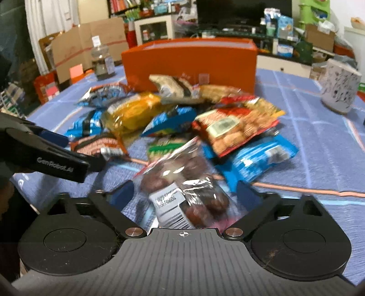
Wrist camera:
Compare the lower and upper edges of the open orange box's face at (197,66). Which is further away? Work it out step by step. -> Normal (right, down, forward): [-0.27, 0.68, -0.68]
Result: the lower edge
